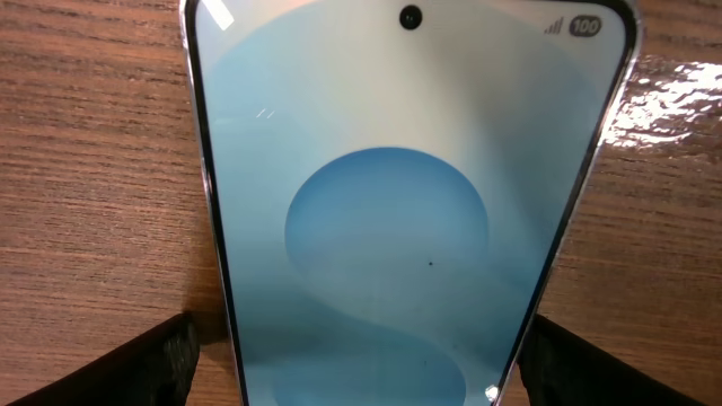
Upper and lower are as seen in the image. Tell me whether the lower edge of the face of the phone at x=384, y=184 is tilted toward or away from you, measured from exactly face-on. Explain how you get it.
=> Normal (right, down, forward): [0.01, 0.43, -0.90]
Result: Away
